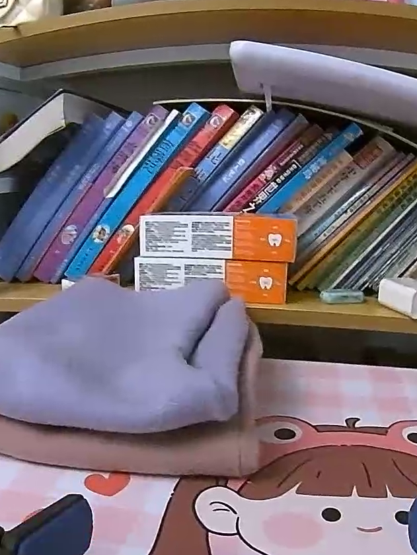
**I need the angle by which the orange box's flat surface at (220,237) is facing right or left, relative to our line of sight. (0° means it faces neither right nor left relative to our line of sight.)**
Left by 10 deg

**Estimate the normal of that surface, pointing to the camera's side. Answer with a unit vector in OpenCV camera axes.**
(-0.20, 0.16, -0.97)

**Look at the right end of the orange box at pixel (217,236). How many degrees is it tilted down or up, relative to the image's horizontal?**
Down by 3 deg

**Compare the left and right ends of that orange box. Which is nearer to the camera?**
The right end

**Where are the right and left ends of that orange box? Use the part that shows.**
(296,242) and (139,234)

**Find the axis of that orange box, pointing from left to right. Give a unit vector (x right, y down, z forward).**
(0.98, 0.07, -0.19)

